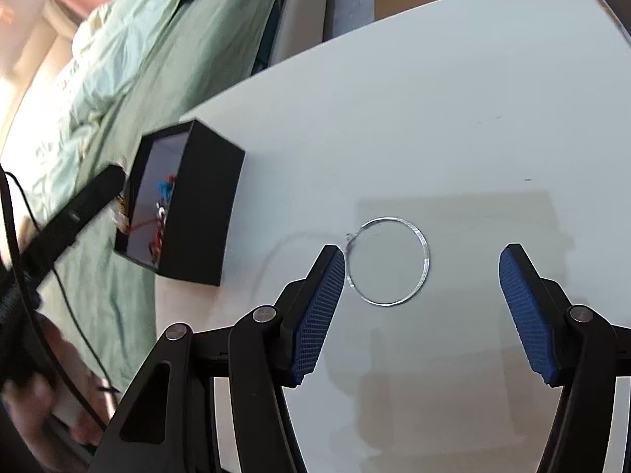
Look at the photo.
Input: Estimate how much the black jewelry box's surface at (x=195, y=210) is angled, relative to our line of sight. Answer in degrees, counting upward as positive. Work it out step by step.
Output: Normal (right, down, forward): (0.82, 0.05, -0.57)
Result: -2
